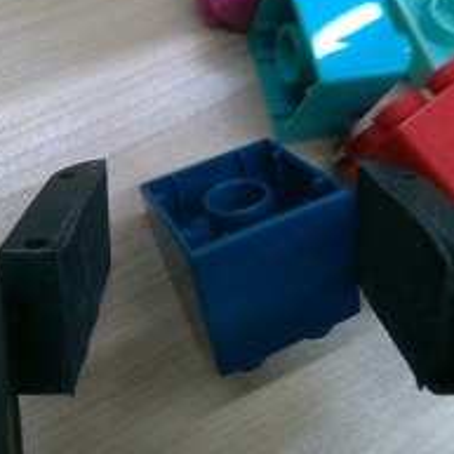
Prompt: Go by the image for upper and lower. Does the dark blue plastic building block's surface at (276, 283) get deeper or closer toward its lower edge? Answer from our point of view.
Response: Deeper.

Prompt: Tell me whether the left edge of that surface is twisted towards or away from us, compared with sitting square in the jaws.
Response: Towards us.

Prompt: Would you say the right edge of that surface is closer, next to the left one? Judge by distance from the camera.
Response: Nope.

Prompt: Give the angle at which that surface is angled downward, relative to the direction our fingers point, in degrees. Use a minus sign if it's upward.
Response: 3

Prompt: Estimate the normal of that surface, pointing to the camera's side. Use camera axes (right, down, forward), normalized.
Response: x=0.46, y=0.41, z=-0.79

